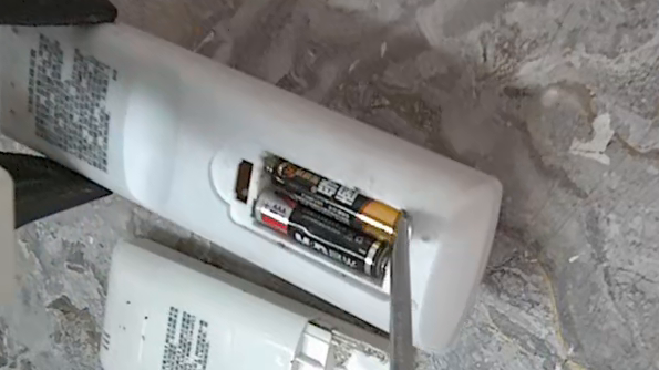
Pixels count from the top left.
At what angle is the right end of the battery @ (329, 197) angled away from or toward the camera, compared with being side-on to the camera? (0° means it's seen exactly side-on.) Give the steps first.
Ends: right (397, 229); left (260, 164)
Axis, left to right (right, down, forward): (0.85, 0.36, -0.38)
Result: 22 deg toward
